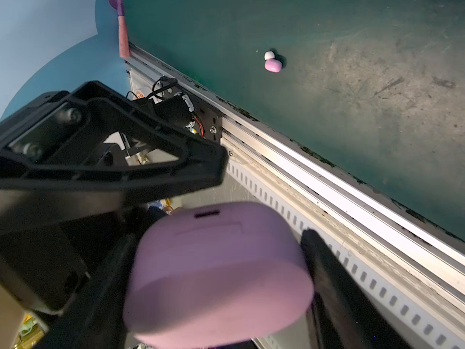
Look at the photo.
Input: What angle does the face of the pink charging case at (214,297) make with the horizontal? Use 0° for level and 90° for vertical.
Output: 56°.
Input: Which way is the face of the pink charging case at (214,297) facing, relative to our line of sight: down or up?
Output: Down.
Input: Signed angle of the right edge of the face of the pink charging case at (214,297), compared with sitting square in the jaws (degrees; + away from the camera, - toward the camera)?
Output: 5
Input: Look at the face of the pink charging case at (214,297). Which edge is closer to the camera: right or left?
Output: The left edge.
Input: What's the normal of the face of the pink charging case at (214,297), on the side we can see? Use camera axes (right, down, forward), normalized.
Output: (0.16, 0.62, -0.77)
